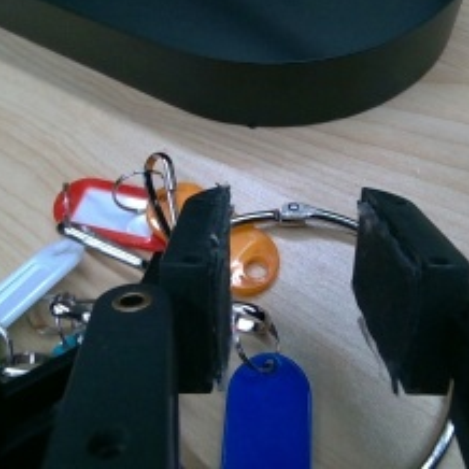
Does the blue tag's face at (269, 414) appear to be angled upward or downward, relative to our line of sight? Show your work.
Normal (right, down, forward): (-0.05, -0.49, -0.87)
Result: up

